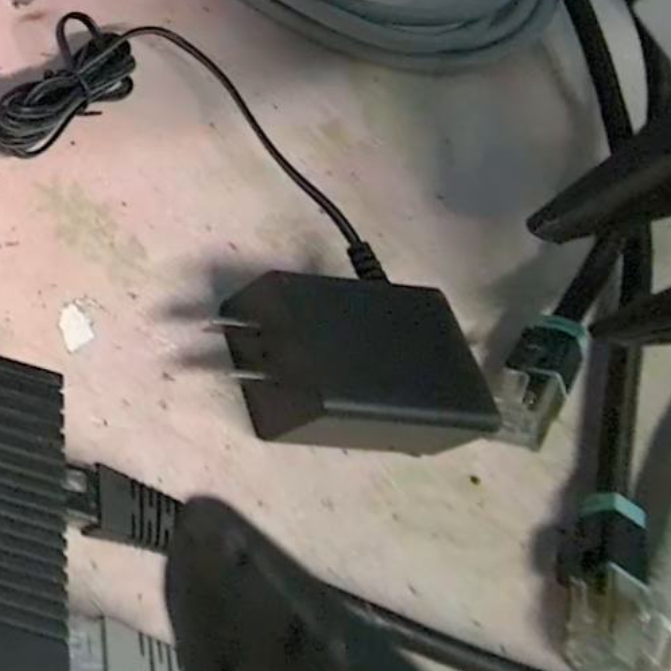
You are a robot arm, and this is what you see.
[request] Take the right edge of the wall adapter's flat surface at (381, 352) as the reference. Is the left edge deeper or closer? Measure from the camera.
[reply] Closer
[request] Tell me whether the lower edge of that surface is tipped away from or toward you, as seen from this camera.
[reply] Toward
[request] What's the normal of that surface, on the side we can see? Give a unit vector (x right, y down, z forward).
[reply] (0.59, -0.41, -0.69)
